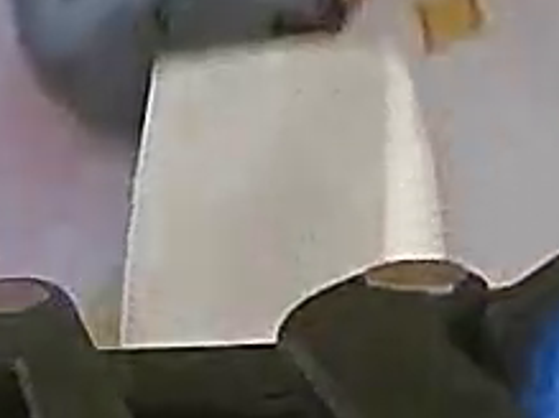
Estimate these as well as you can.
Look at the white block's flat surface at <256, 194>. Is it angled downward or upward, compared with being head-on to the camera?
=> Up.
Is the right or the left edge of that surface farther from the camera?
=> Left.
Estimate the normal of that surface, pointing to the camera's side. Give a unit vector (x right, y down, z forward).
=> x=-0.29, y=-0.58, z=-0.77
